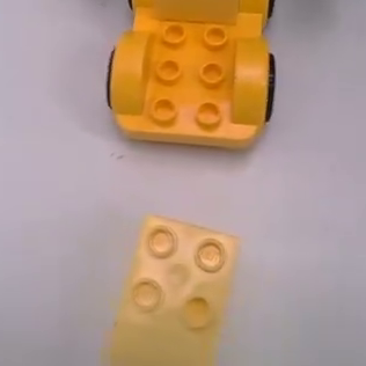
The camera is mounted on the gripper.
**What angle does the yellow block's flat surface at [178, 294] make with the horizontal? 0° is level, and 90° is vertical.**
2 degrees.

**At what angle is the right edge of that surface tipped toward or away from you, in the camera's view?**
4 degrees toward.

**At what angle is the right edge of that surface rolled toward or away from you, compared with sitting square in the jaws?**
4 degrees toward.

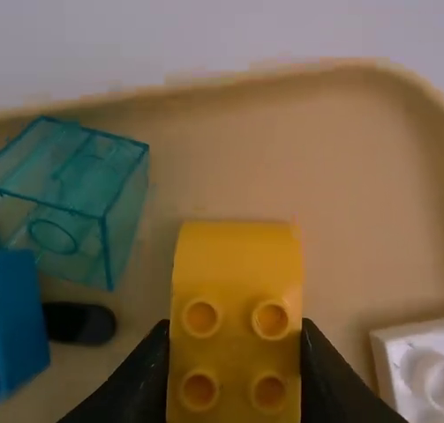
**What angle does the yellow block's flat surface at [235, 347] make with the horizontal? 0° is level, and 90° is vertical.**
6 degrees.

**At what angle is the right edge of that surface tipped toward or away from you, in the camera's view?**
1 degree toward.

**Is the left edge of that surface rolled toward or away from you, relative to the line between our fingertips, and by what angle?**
2 degrees away.

